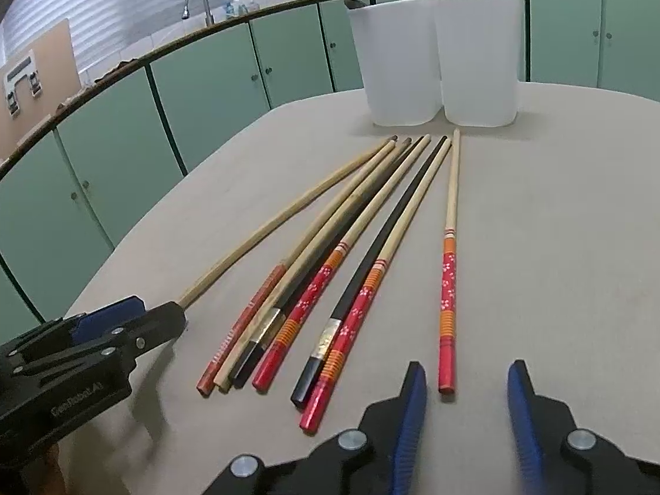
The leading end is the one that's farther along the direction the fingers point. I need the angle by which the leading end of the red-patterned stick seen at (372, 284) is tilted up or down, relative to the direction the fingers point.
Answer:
Up by 31 deg
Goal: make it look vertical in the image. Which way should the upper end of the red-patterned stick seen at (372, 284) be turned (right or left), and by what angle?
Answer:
Turn it left by 26 deg
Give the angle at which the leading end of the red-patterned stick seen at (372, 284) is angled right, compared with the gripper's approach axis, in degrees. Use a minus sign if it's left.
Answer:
12
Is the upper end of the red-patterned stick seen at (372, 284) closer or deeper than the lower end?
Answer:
Deeper
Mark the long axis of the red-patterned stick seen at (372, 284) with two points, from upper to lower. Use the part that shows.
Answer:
(450, 141) and (305, 432)
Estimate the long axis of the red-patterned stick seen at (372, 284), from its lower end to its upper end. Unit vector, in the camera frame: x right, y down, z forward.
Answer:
[0.44, -0.63, 0.64]
